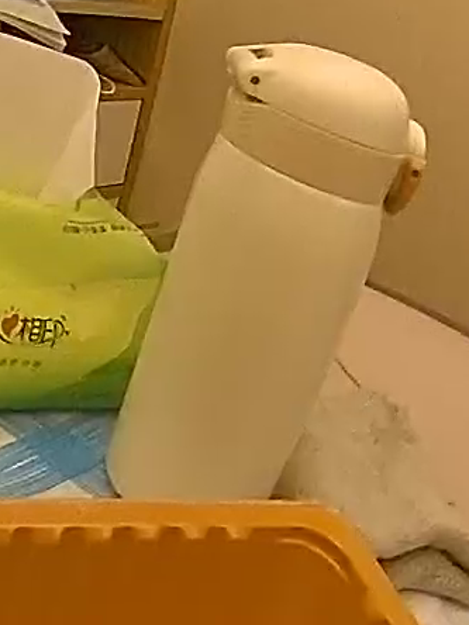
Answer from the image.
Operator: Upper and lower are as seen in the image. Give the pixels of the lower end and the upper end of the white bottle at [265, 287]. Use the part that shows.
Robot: [167, 517] and [348, 56]
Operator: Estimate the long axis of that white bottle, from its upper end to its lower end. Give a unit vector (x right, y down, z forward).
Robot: (-0.37, 0.86, 0.36)
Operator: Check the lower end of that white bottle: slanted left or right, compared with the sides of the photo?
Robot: left
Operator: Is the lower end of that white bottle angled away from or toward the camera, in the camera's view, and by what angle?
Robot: 20° away
